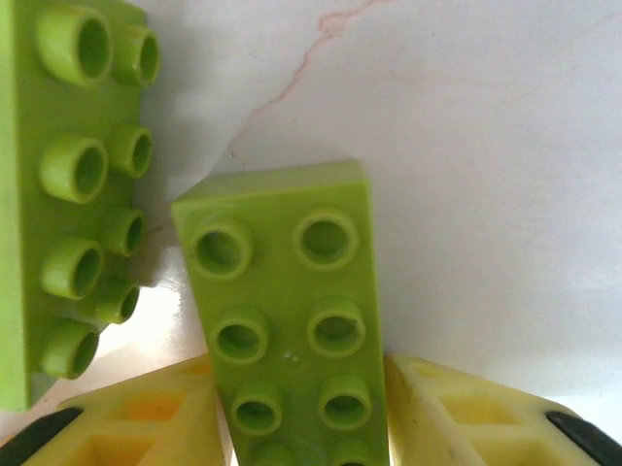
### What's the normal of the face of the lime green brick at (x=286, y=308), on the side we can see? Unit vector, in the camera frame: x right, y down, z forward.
(0.02, 0.36, -0.93)

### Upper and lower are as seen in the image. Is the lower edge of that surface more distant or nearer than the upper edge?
more distant

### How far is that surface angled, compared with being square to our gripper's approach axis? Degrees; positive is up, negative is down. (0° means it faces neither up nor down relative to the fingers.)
6

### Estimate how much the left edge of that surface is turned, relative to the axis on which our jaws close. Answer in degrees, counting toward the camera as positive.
1

